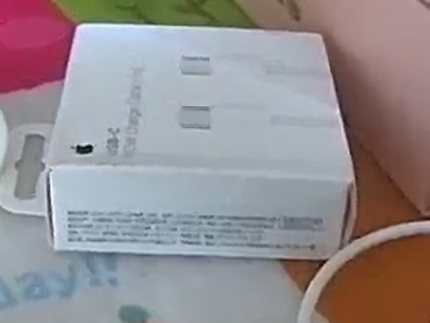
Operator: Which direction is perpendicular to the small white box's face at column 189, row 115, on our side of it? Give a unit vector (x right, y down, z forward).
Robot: x=0.06, y=-0.81, z=-0.59
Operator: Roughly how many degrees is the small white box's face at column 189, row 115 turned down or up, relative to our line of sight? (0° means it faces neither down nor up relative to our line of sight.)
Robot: Up by 56°
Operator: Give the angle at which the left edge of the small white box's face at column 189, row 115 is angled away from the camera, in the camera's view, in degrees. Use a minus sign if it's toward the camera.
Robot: -4
